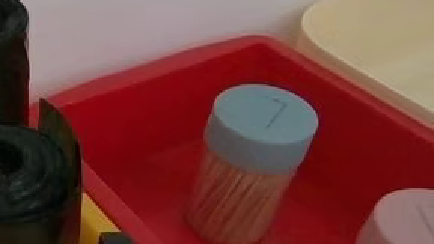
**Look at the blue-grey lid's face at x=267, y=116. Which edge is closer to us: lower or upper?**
Lower

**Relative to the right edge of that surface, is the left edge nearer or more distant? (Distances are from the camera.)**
Nearer

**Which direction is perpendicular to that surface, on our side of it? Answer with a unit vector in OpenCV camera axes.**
(0.18, -0.78, -0.60)

